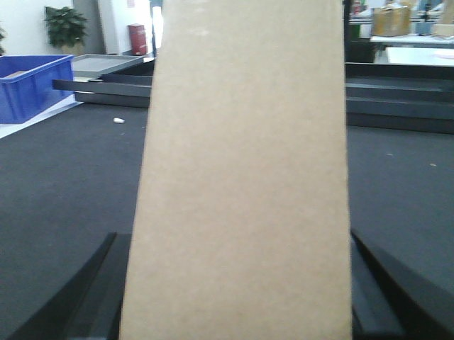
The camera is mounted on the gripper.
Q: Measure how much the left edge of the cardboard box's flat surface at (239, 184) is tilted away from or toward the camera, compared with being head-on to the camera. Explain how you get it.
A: Normal (right, down, forward): [-0.06, -0.15, -0.99]
Result: Away from the camera by 1°
